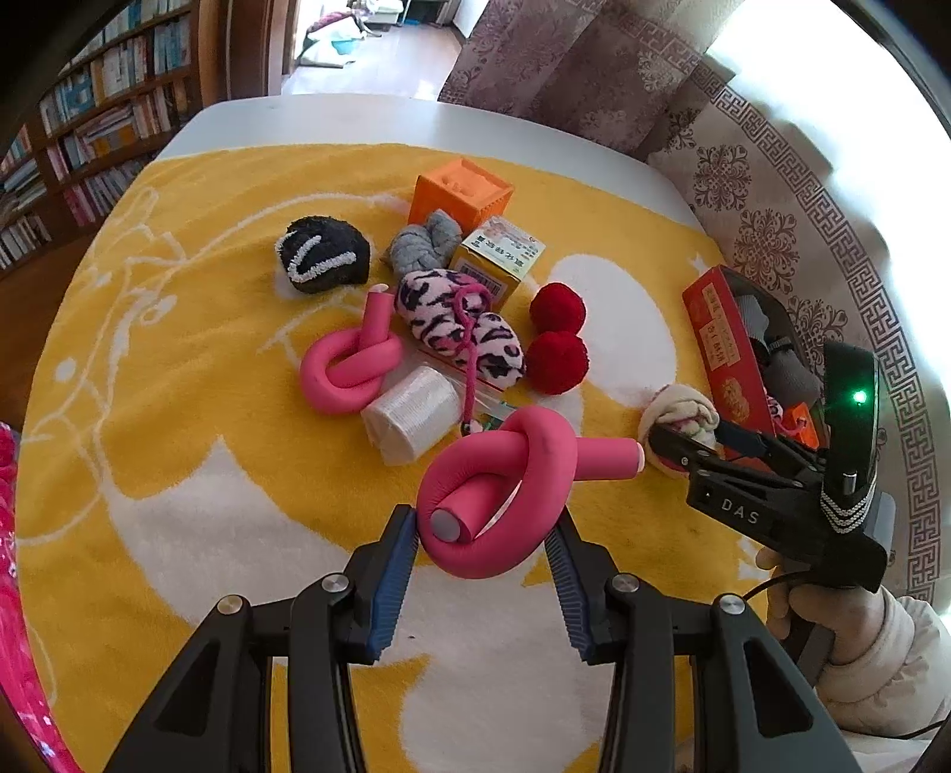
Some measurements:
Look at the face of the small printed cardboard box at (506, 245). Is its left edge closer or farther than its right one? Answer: closer
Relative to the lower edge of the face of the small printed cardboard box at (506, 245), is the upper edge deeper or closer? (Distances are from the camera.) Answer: deeper
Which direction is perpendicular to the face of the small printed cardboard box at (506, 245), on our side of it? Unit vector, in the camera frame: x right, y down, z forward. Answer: (0.33, -0.42, -0.85)
